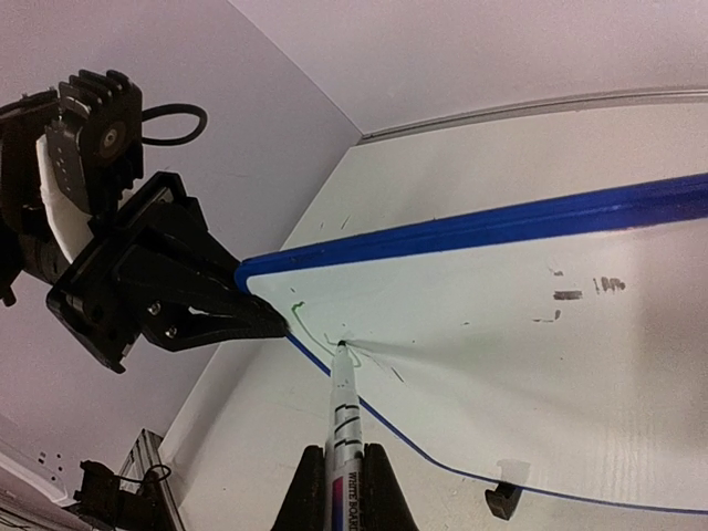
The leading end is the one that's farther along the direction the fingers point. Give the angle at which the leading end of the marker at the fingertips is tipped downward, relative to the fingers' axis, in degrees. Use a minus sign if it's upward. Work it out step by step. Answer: Ends: upper column 343, row 341; lower column 345, row 530
Axis, lower to upper (right, down, forward): (-0.03, -0.30, 0.95)
Fingers: (-0.02, -0.44, 0.90)
Result: 9
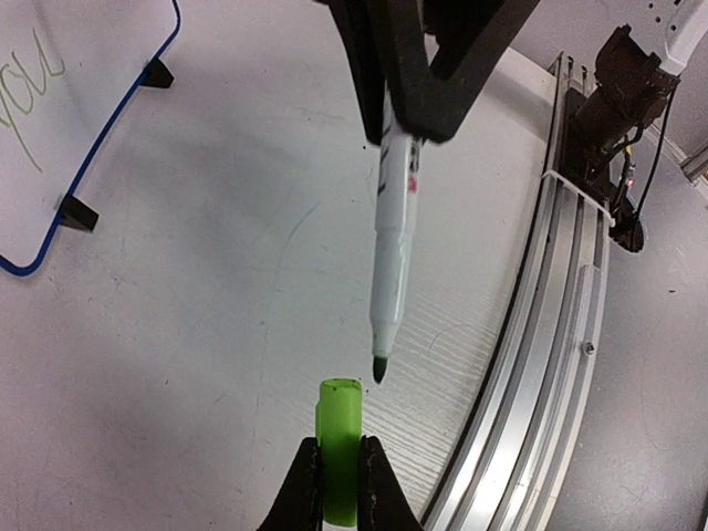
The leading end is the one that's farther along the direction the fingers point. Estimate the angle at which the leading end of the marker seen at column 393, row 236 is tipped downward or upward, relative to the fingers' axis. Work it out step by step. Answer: Ends: upper column 403, row 91; lower column 379, row 382
Axis, lower to upper (right, down, forward): (0.09, -0.99, 0.04)
Fingers: (-0.02, -0.45, 0.89)
Result: 61 degrees up
